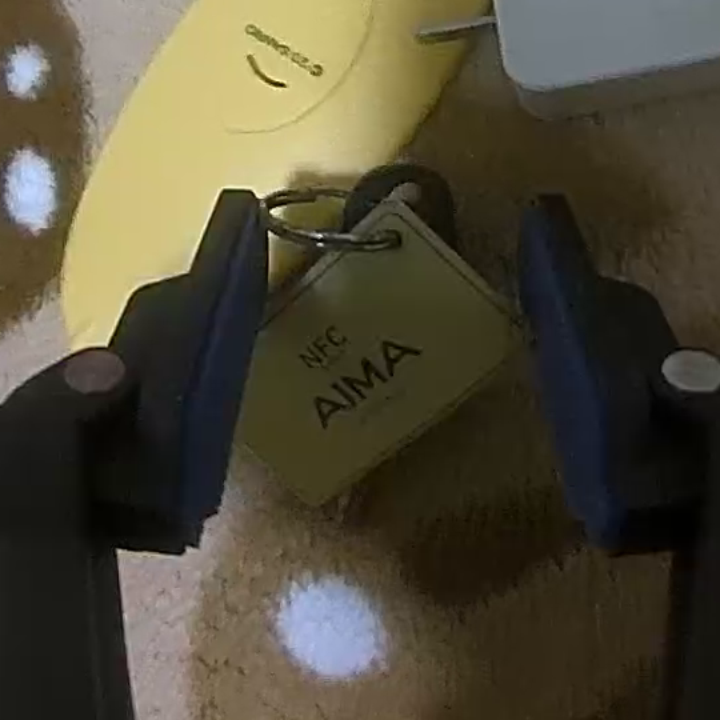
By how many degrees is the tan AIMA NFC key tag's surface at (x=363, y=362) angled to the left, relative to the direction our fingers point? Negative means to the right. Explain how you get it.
Normal (right, down, forward): (-0.11, 0.29, -0.95)
Fingers: (0.03, -0.64, 0.77)
Result: 5
